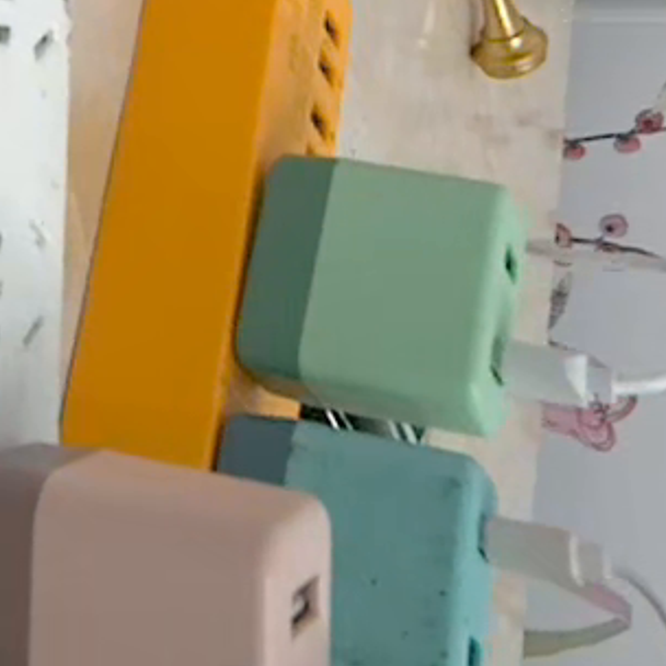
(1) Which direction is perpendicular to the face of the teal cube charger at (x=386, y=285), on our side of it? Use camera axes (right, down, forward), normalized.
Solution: [-0.20, -0.29, -0.93]
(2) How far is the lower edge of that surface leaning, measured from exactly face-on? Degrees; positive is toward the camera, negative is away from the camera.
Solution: 19
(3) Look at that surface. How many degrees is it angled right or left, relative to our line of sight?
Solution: Left by 11 degrees.
